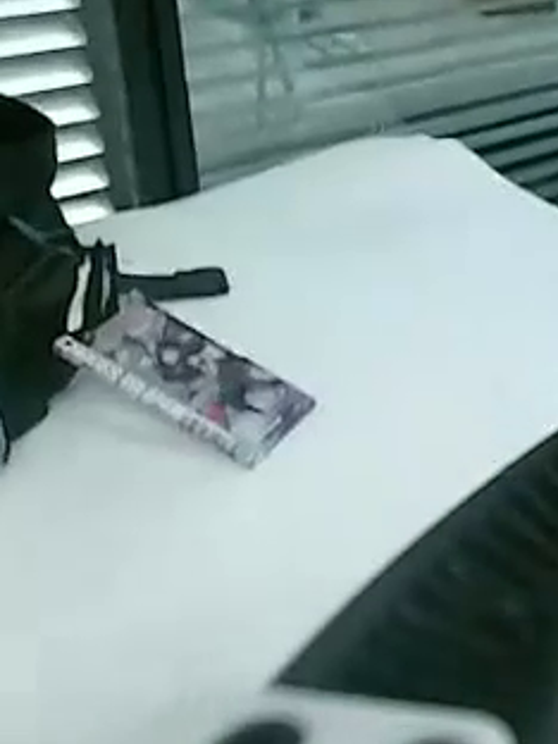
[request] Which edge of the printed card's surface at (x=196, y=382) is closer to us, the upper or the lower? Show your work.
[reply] Normal (right, down, forward): (0.21, -0.64, -0.74)
Result: the lower edge
